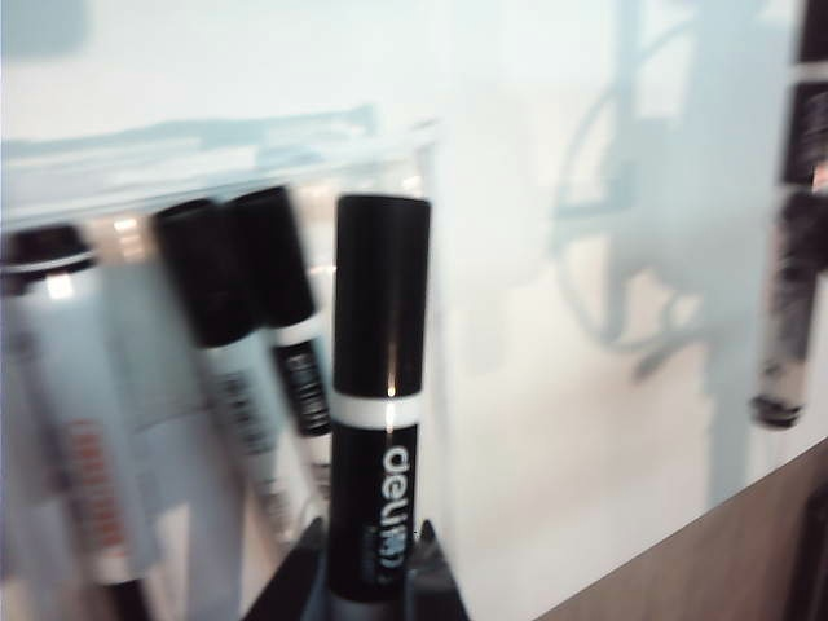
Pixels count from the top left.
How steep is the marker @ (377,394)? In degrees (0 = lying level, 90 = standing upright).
8 deg
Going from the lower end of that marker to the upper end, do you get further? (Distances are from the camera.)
no
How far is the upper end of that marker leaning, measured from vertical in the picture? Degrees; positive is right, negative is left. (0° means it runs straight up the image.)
3
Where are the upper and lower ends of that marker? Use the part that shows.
(386,196) and (367,616)
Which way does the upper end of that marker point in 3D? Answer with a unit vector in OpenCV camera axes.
[0.05, -1.00, -0.08]
